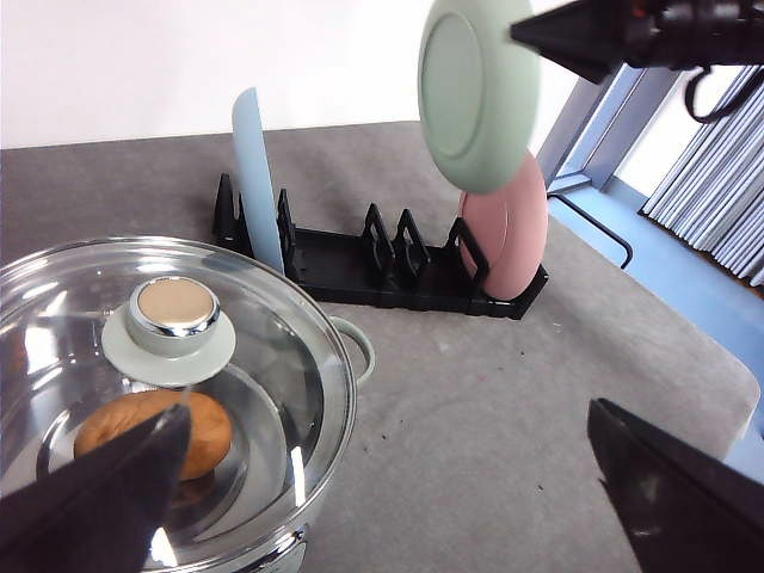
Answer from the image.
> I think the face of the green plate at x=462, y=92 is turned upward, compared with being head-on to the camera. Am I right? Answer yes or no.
no
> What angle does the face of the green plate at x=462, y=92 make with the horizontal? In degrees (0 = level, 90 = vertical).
75°
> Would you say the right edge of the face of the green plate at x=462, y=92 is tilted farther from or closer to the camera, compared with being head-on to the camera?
closer to the camera
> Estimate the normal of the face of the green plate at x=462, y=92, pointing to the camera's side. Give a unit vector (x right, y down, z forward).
[-0.92, 0.23, -0.33]
